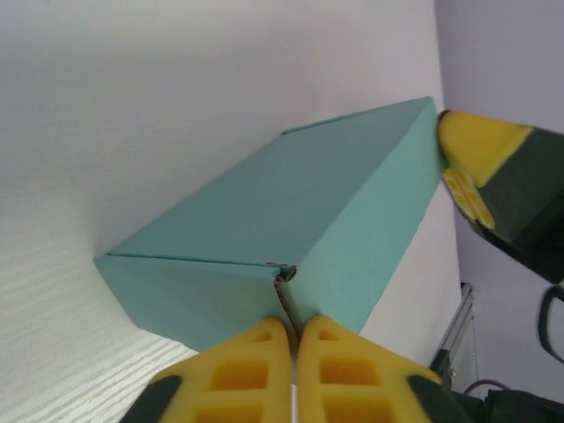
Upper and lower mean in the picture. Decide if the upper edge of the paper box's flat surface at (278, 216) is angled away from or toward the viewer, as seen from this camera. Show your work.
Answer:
Normal (right, down, forward): (-0.35, -0.86, -0.38)
Result: Away from the viewer.
